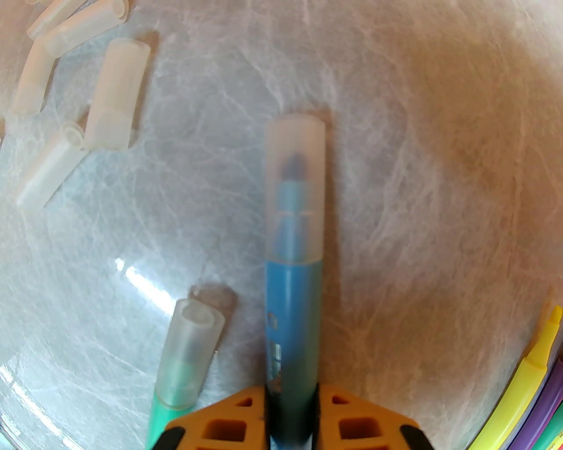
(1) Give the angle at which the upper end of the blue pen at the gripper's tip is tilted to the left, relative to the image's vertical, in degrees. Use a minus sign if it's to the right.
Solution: -2
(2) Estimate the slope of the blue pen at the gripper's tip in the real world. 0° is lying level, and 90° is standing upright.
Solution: 3°
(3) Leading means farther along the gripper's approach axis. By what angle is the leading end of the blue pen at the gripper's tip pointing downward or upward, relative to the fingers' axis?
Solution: 68° upward
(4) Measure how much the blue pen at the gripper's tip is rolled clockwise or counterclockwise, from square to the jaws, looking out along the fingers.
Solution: 2° clockwise
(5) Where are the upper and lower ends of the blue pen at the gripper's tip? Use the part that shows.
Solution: [297, 114] and [288, 449]
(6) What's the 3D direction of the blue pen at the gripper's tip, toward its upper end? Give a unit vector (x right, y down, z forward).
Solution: [0.02, -1.00, -0.03]
